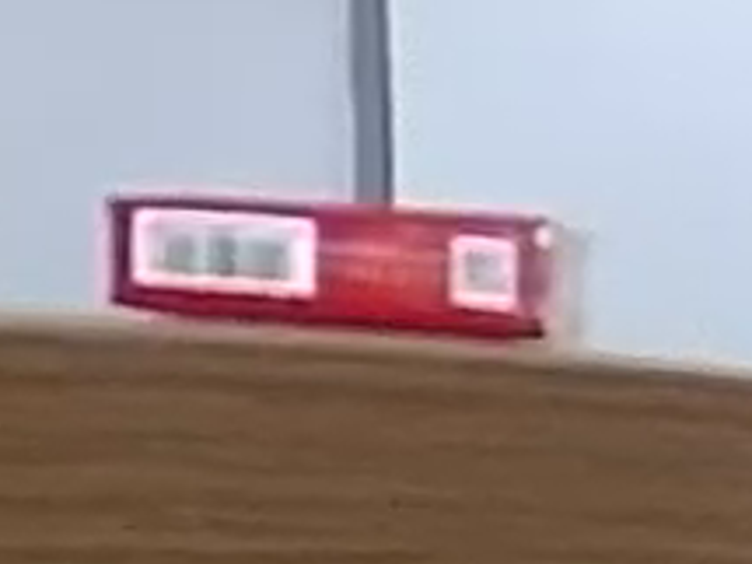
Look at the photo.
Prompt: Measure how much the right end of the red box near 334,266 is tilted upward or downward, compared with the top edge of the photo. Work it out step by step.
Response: Ends: right 557,286; left 110,250
Result: 5° down

